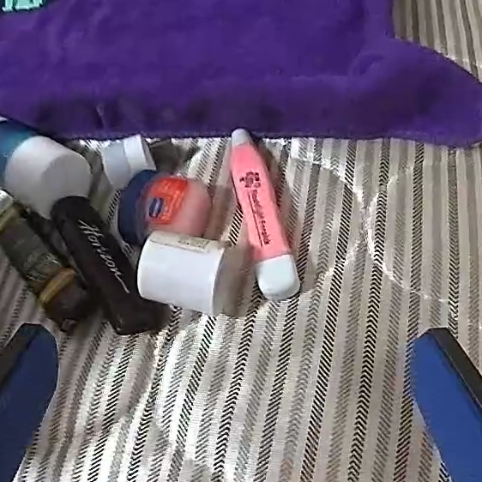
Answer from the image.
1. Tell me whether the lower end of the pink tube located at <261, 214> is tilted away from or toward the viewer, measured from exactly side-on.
toward
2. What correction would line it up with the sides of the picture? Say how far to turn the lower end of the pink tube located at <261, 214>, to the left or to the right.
turn it 14 degrees left
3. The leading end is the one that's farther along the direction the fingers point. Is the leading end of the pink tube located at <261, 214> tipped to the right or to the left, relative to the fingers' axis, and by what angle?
12 degrees left
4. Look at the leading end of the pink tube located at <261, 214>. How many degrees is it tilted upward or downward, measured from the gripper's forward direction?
37 degrees up
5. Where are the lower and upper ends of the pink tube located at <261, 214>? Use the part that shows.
<282, 300> and <240, 129>
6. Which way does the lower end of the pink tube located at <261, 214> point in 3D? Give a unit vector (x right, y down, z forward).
(0.18, 0.83, -0.53)
